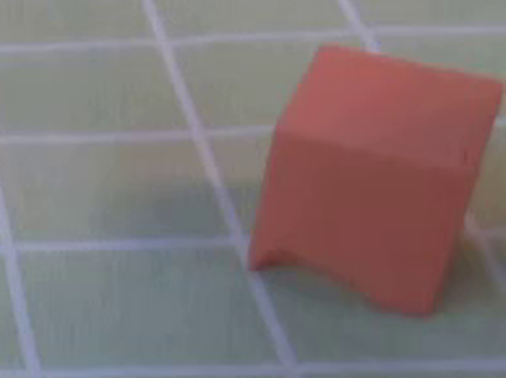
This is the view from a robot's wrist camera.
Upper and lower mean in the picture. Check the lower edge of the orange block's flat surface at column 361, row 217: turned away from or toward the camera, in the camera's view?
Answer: Away from the camera
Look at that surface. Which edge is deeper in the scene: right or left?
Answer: The left edge
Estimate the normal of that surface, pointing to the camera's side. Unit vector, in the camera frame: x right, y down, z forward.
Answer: x=-0.26, y=0.52, z=-0.82
